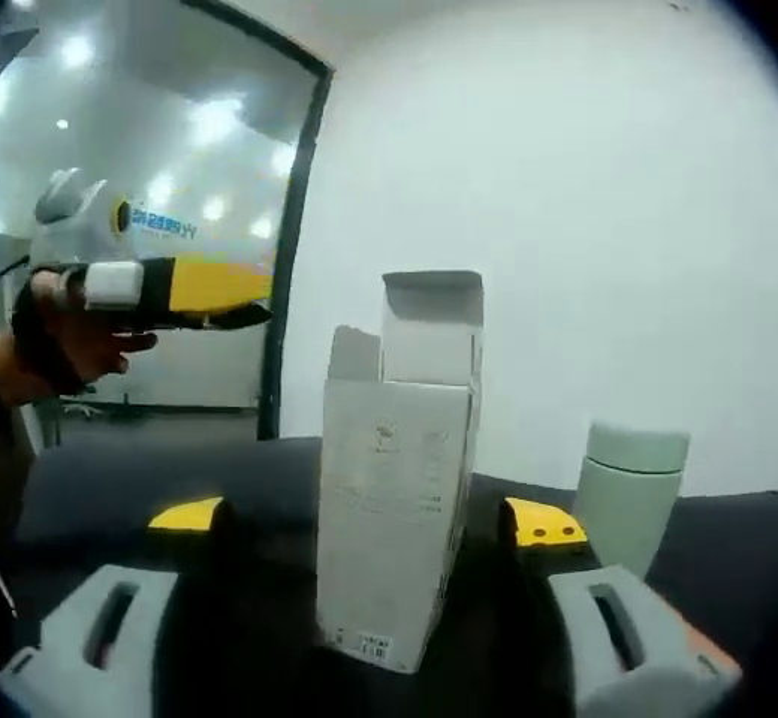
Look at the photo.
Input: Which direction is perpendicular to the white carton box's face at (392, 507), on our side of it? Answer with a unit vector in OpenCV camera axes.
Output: [-0.33, -0.04, -0.94]
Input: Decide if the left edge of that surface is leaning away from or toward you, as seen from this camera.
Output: away from me
